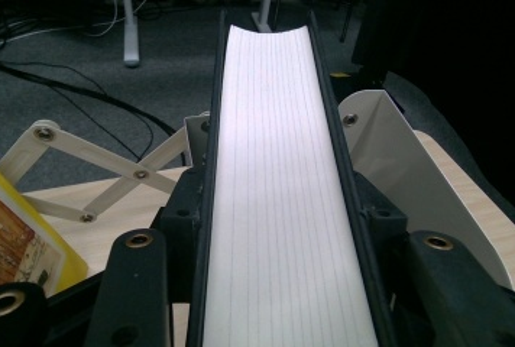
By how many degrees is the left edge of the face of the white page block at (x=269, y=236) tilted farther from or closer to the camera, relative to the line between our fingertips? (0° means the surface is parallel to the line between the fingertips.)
1° farther
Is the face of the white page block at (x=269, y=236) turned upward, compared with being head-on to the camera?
Yes
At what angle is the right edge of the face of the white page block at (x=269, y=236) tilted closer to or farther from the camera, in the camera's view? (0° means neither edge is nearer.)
4° farther
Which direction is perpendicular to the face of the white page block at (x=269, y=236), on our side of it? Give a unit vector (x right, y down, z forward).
x=0.03, y=-0.56, z=-0.83
